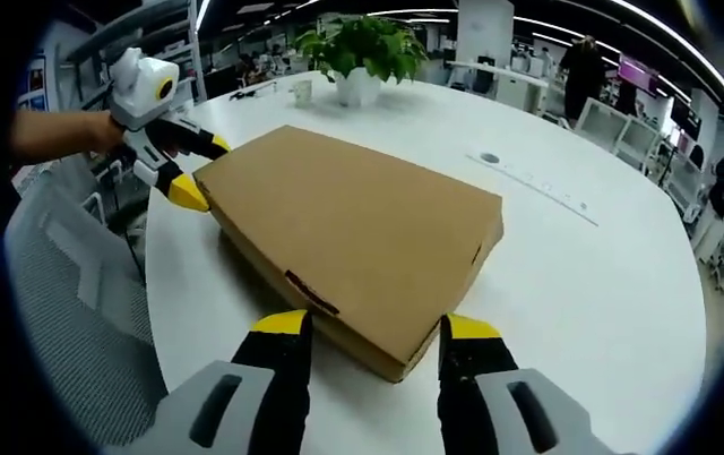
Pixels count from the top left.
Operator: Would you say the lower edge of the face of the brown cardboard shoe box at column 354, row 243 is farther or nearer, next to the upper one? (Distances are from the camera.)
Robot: Nearer.
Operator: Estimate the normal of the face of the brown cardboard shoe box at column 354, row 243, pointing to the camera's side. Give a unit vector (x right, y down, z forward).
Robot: [-0.07, -0.71, -0.70]
